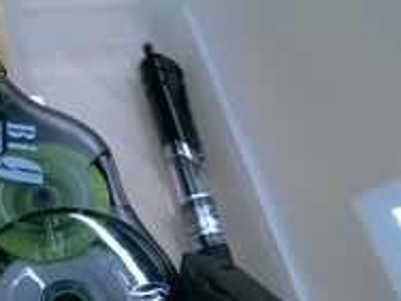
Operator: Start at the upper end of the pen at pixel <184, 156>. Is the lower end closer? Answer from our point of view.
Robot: Yes.
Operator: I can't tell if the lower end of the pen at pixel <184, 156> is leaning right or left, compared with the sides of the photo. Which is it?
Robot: Right.
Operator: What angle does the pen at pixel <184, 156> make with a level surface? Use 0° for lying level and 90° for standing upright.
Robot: 0°.
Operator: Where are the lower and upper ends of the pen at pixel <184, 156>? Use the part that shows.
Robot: <214, 265> and <153, 42>
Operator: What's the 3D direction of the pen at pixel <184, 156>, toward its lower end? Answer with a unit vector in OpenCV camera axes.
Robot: (0.26, 0.82, -0.50)
